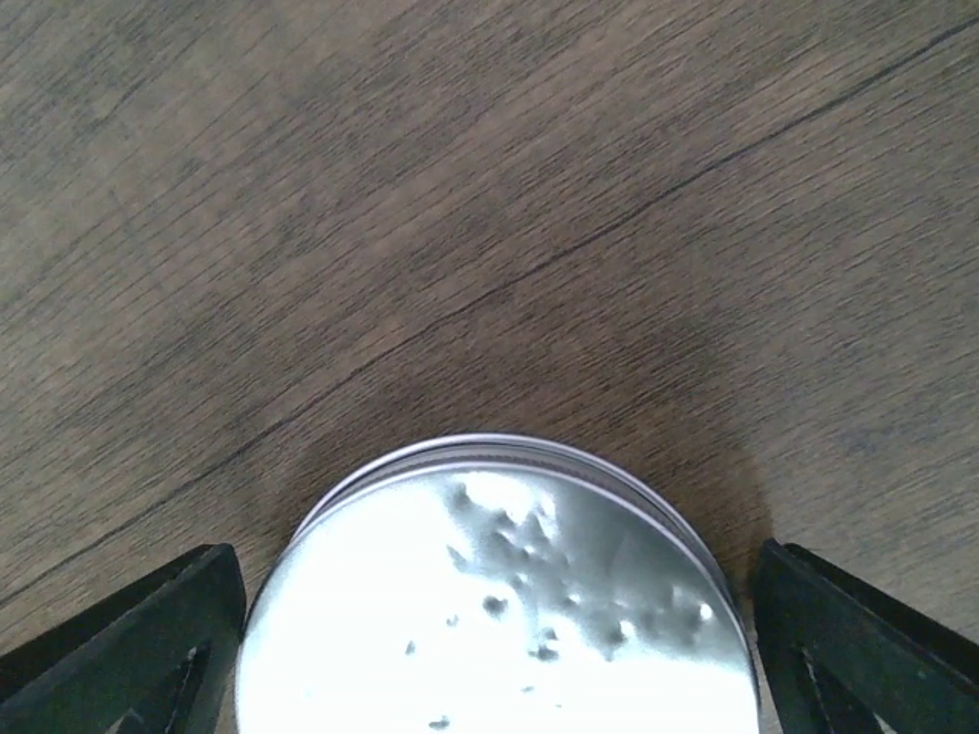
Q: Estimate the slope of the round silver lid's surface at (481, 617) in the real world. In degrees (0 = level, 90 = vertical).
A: 2°
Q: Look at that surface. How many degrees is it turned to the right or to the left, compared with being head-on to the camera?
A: left by 4°
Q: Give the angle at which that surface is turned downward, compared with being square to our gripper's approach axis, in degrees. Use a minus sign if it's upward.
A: -20
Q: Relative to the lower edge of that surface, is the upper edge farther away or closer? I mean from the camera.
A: closer
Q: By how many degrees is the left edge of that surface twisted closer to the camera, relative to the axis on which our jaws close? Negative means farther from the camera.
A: -2
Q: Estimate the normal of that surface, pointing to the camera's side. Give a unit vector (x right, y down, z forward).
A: (-0.05, 0.09, -0.99)
